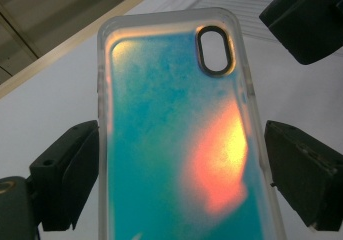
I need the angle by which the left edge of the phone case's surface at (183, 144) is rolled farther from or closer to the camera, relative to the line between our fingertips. 1 degree farther.
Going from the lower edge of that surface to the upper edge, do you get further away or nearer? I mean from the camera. Further away.
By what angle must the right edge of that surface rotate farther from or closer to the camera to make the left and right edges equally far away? Turn it 5 degrees closer to the camera.
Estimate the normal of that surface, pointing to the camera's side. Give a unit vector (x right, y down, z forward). (0.04, -0.28, -0.96)
